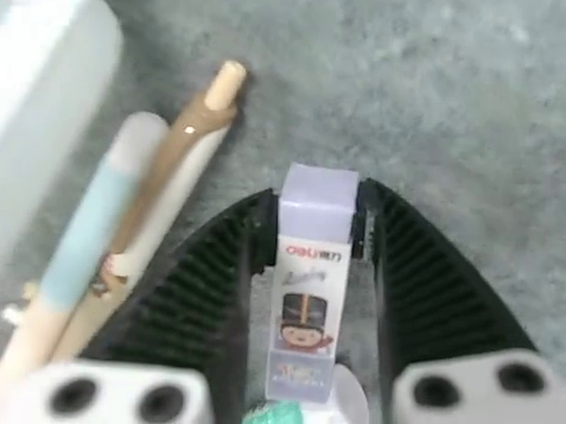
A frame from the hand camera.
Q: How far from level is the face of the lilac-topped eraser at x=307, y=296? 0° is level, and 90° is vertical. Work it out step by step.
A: Normal (right, down, forward): x=-0.16, y=0.48, z=-0.86
Up: x=-0.14, y=0.50, z=-0.86
Result: 1°
